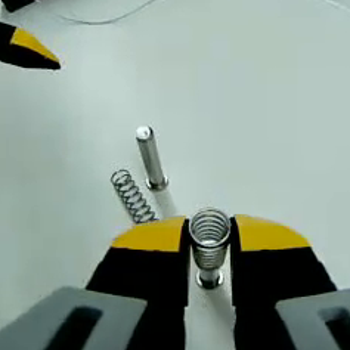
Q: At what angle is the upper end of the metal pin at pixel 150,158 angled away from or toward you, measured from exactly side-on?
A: Toward by 52 degrees.
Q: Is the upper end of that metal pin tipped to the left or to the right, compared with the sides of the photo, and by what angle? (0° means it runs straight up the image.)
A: Left by 14 degrees.
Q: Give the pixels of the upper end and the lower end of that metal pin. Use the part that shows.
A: 143,126 and 159,190
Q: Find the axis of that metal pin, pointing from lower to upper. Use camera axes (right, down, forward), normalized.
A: [-0.10, -0.57, -0.82]
